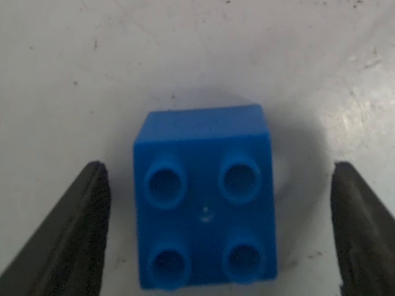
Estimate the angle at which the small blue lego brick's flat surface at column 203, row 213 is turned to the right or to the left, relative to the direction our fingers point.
Right by 1°
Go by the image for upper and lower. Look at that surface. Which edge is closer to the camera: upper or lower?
Upper
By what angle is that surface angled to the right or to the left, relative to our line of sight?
Left by 1°
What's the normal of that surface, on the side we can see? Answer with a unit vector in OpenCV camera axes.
x=-0.03, y=0.40, z=-0.92
